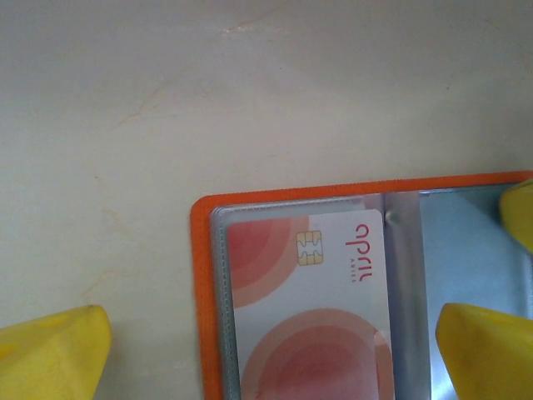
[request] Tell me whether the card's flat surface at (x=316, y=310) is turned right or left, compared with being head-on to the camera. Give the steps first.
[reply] Normal (right, down, forward): [0.14, -0.01, -0.99]
Result: Right.
